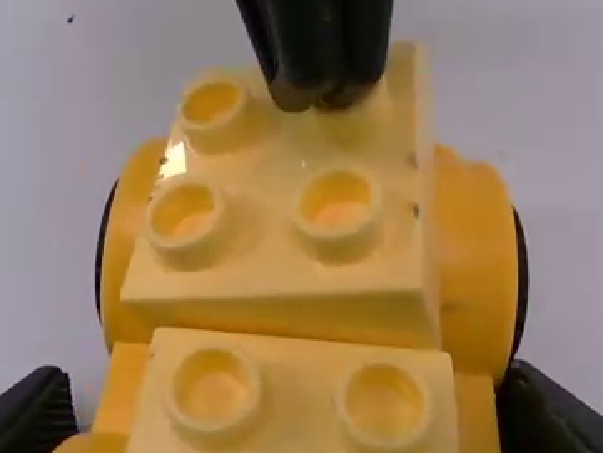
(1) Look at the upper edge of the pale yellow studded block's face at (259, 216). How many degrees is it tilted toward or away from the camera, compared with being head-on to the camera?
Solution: away from the camera by 30°
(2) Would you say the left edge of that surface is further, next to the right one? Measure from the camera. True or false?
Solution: true
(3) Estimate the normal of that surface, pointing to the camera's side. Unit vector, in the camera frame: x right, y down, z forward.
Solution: (-0.11, -0.48, -0.87)
